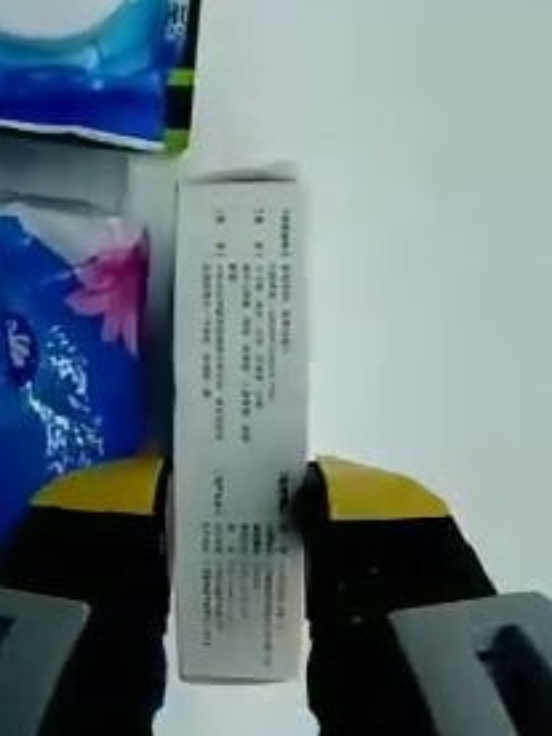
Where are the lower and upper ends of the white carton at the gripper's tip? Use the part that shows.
(235, 684) and (245, 171)
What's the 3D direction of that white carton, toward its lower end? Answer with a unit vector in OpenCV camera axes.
x=-0.01, y=1.00, z=-0.01
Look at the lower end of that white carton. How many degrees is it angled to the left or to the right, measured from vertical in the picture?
Left by 1 deg.
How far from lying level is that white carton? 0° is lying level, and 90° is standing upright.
6 deg.
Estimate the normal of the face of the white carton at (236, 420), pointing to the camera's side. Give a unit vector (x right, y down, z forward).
x=0.09, y=-0.01, z=-1.00
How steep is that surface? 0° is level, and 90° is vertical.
12 deg.
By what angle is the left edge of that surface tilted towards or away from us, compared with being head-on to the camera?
Towards by 1 deg.
